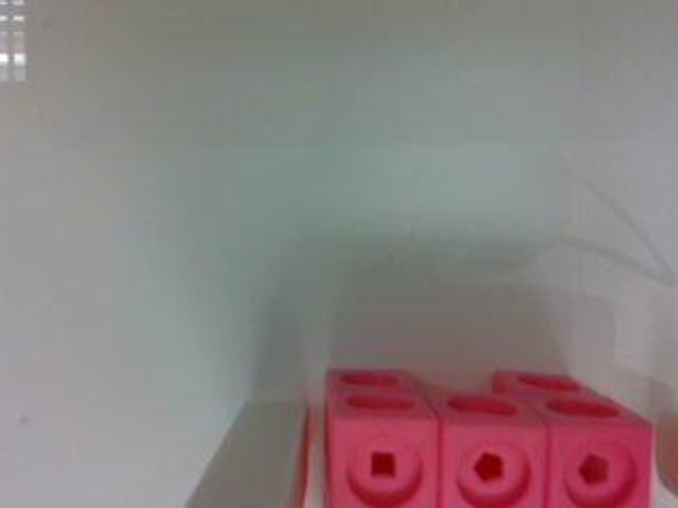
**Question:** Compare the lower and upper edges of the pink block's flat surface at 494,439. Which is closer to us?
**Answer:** Upper.

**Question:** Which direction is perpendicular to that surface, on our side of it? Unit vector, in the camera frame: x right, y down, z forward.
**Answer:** x=0.06, y=0.08, z=-0.99

